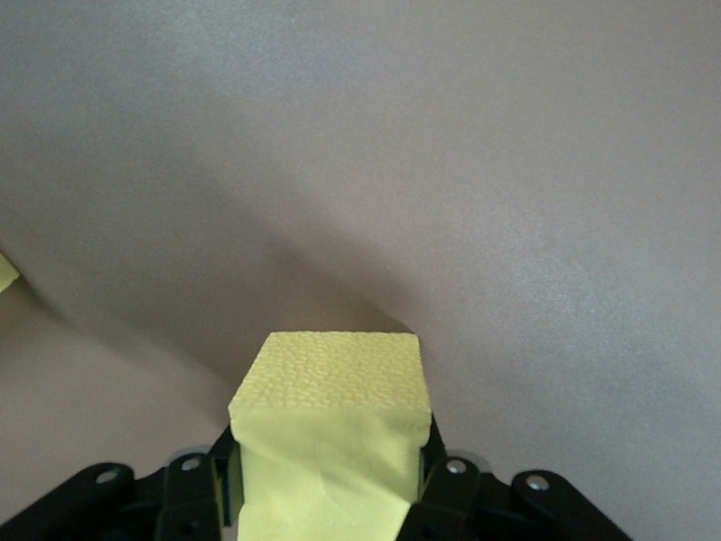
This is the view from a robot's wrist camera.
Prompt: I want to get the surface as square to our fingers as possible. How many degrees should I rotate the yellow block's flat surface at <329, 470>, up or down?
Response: turn it up by 5 degrees

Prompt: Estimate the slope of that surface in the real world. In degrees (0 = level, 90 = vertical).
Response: 5 degrees

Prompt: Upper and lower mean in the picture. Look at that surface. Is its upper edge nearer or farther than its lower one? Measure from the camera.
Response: nearer

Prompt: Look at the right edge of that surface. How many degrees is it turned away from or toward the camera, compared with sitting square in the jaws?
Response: 0 degrees

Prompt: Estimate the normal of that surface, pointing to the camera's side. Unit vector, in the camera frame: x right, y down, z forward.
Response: x=-0.01, y=0.17, z=-0.99

